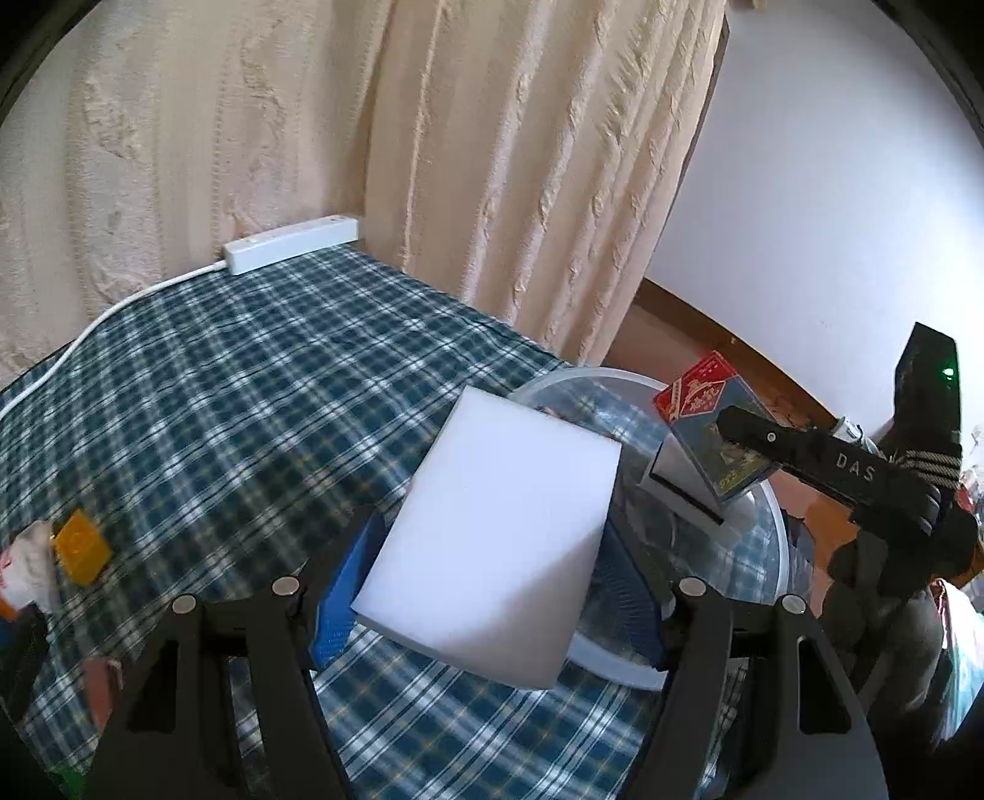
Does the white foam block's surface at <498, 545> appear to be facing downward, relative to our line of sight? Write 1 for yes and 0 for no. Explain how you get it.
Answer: Normal (right, down, forward): (0.17, -0.57, -0.81)
Result: 0
